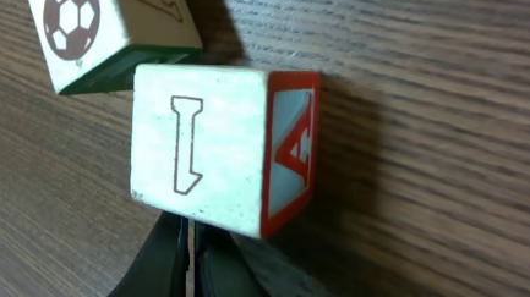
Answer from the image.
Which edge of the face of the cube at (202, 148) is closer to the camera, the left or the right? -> Right.
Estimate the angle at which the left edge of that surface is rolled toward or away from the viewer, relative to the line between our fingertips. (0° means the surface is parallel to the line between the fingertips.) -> Away by 32 degrees.
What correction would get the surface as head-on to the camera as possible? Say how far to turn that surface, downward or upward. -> Turn it up by 11 degrees.
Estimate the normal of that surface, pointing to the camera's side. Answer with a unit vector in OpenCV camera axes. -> x=-0.38, y=0.17, z=-0.91
